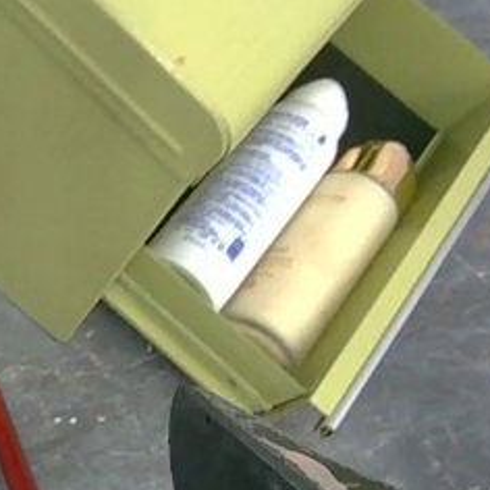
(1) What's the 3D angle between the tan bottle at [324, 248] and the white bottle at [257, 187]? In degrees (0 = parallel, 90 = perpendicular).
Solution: 1 degree
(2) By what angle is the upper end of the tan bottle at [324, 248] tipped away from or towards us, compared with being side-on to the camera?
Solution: away by 41 degrees
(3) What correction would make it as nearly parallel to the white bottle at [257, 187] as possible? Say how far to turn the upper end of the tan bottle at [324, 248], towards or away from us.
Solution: turn it away from us by 1 degree
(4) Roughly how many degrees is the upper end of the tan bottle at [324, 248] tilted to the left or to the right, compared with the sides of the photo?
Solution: right by 36 degrees
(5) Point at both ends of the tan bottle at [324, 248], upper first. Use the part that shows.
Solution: [399, 144] and [253, 346]
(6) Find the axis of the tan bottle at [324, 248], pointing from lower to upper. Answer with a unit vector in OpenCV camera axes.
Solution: (0.47, -0.63, 0.62)
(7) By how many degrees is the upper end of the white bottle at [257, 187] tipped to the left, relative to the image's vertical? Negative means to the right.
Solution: -39
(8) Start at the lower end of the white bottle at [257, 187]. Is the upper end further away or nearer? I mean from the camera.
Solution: further away
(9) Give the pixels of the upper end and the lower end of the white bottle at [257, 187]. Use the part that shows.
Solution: [341, 84] and [180, 282]
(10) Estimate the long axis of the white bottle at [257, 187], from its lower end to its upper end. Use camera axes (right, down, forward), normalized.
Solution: (0.46, -0.62, 0.63)
